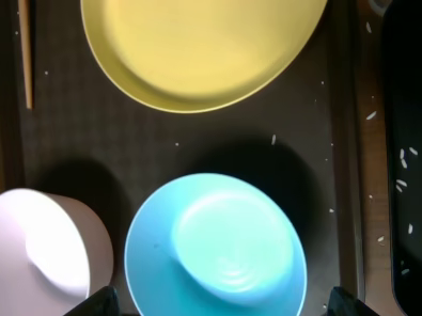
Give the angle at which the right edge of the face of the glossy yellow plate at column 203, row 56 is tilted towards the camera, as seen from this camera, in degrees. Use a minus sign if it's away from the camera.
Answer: 22
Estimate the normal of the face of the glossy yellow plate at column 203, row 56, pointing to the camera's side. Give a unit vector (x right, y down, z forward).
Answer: [-0.35, -0.03, -0.94]
